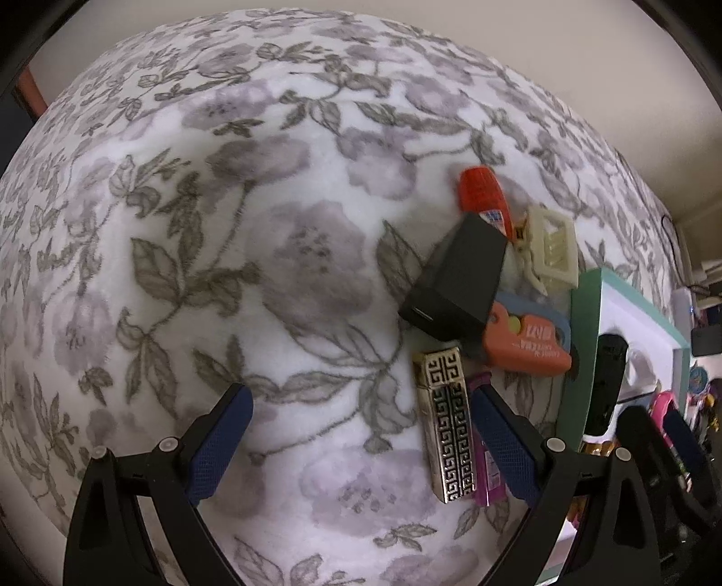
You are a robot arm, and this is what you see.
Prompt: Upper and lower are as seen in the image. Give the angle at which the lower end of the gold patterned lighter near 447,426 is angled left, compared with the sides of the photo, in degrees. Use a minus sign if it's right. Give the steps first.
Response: Ends: lower 455,501; upper 435,350
Result: -8

